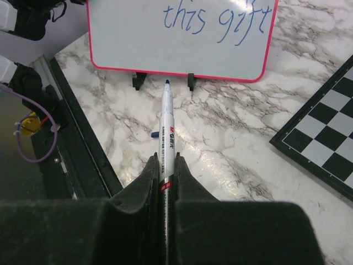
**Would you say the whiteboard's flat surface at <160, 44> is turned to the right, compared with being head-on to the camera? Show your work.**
Normal (right, down, forward): (-0.17, 0.24, -0.95)
Result: no

